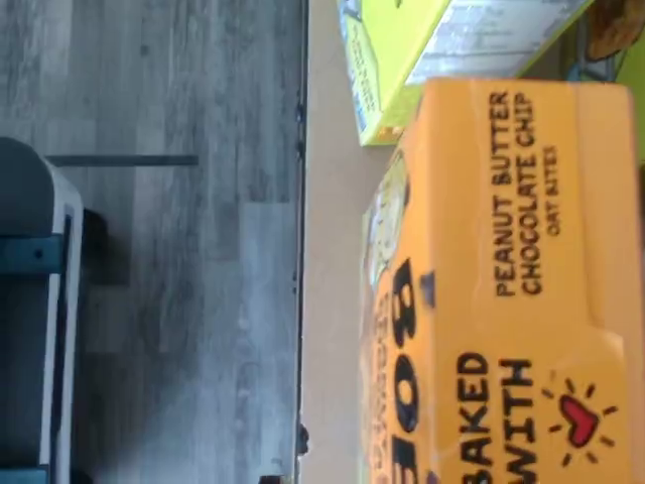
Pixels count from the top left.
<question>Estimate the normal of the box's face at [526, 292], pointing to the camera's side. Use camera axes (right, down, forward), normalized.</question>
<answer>x=-0.01, y=-0.17, z=-0.99</answer>
